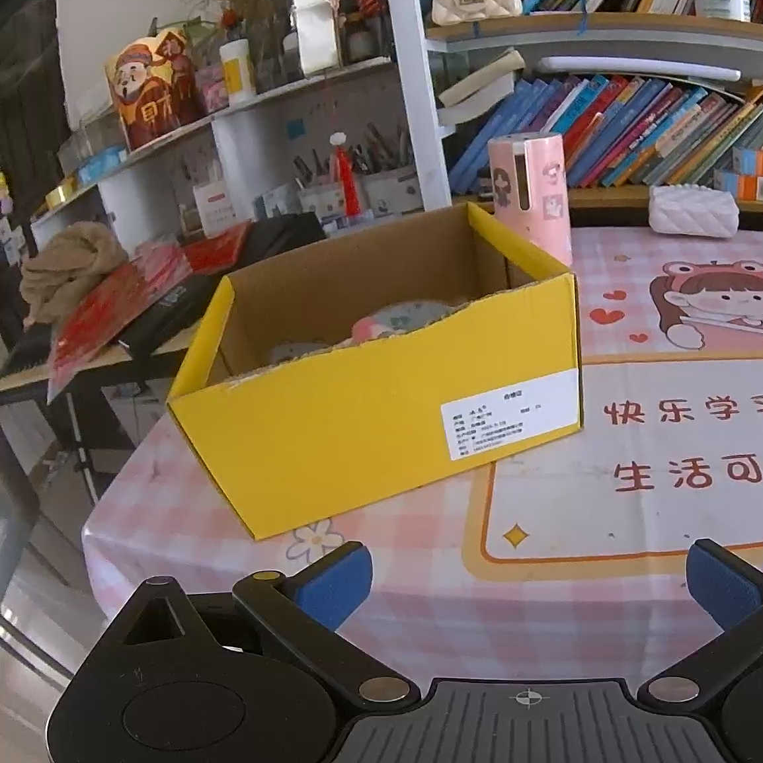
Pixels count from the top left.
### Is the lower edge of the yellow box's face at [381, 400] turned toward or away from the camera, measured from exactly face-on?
away

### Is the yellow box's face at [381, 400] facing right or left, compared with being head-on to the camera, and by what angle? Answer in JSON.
{"direction": "right", "degrees": 10}

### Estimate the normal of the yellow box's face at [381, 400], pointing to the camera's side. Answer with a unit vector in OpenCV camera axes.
(0.14, 0.51, -0.85)

